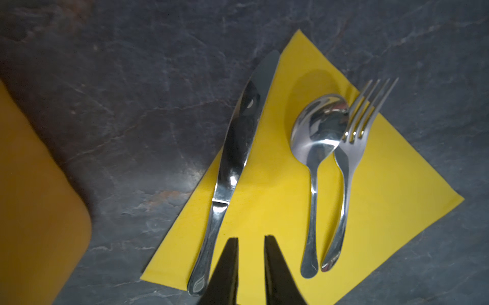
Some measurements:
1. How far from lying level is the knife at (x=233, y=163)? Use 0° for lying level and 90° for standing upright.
0°
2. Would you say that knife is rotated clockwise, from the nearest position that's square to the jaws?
yes
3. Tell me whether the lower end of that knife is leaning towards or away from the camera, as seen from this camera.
away
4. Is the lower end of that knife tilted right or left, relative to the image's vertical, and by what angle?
left by 17°
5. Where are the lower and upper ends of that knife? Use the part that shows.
(x=192, y=295) and (x=269, y=47)
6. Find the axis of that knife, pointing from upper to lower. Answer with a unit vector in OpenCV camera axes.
[-0.31, 0.88, 0.37]
